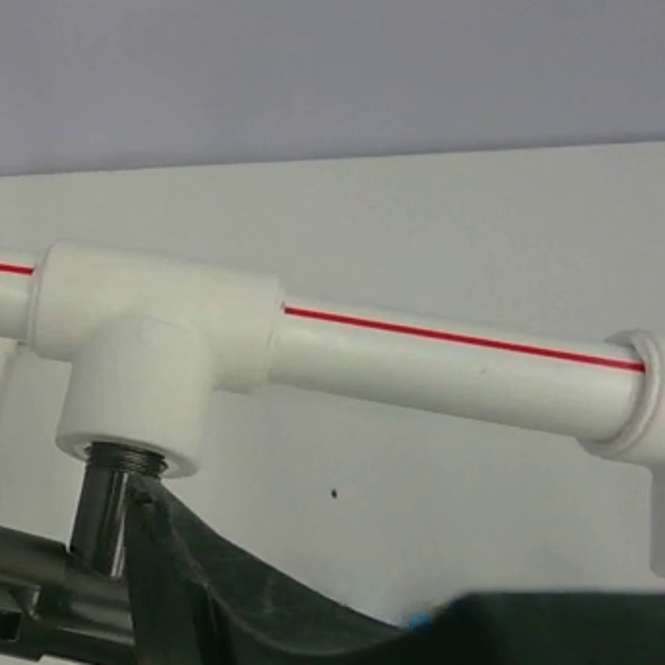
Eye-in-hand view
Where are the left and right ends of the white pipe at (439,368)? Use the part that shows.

(275,338) and (636,404)

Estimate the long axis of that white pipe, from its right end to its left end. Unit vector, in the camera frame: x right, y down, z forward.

(-0.97, -0.20, -0.17)

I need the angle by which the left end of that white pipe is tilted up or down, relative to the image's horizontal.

10° up

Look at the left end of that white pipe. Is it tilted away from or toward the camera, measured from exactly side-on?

toward the camera

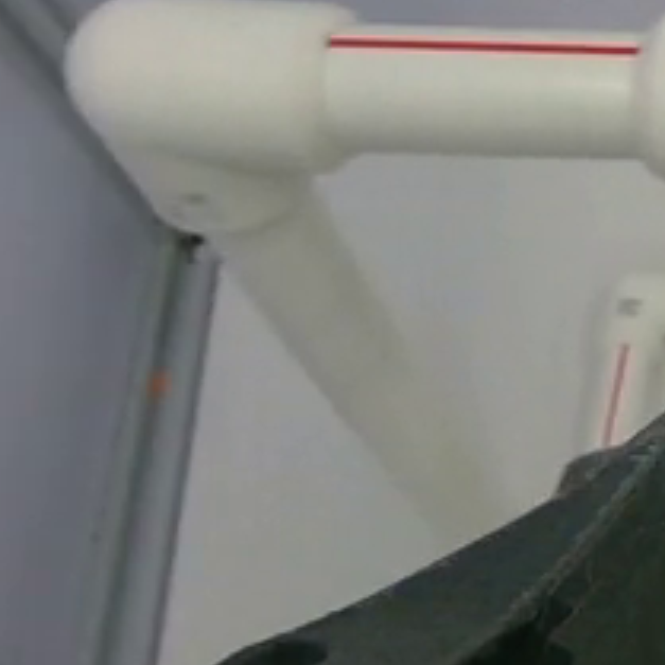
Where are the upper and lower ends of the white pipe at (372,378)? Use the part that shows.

(259,215) and (480,533)

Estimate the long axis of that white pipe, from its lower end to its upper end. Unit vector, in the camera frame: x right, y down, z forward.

(-0.33, -0.51, -0.79)

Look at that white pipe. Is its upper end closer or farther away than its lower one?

closer

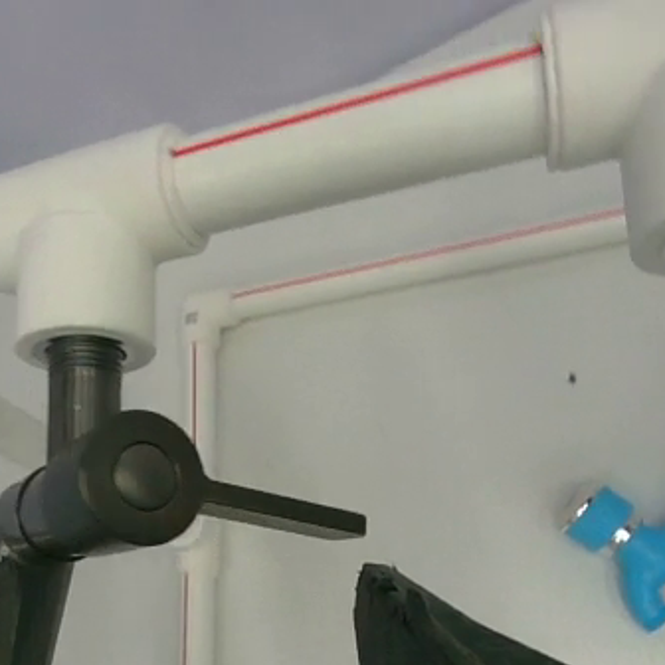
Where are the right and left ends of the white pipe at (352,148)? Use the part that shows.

(546,99) and (178,193)

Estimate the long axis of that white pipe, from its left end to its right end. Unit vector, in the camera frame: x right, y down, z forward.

(0.97, -0.15, -0.20)

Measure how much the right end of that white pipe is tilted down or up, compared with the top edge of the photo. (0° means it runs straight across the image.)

14° up

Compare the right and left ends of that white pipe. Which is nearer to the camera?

the right end

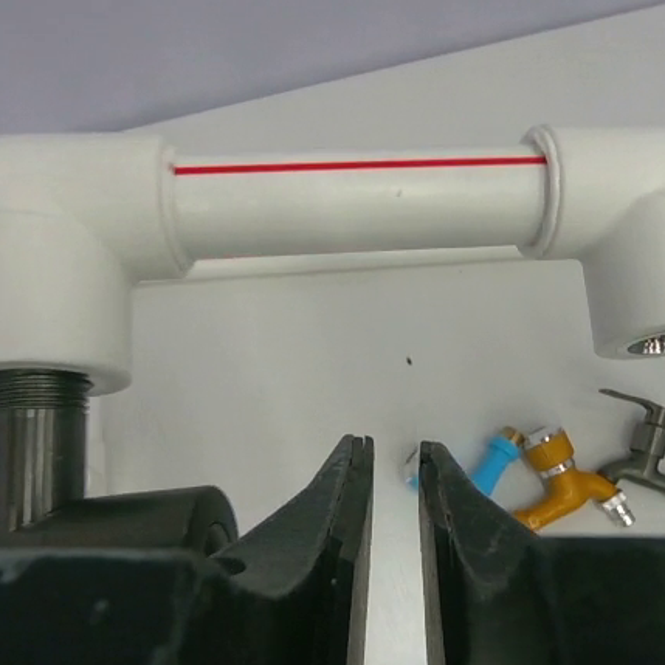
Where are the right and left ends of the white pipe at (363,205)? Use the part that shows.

(546,197) and (175,214)

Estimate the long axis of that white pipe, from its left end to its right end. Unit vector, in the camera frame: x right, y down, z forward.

(1.00, -0.07, -0.01)

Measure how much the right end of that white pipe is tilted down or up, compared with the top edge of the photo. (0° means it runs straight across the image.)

3° up

